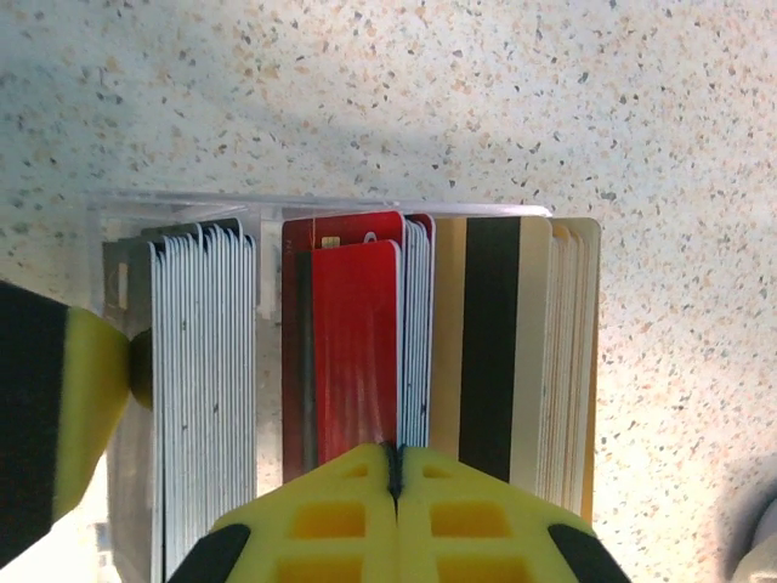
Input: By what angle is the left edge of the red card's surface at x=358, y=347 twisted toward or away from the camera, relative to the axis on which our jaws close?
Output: 43 deg away from the camera
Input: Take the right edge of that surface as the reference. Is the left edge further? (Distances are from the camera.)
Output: Yep
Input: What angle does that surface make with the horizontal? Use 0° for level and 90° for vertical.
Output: 61 deg
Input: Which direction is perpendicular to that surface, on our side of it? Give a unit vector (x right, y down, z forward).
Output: (-0.69, 0.02, -0.72)
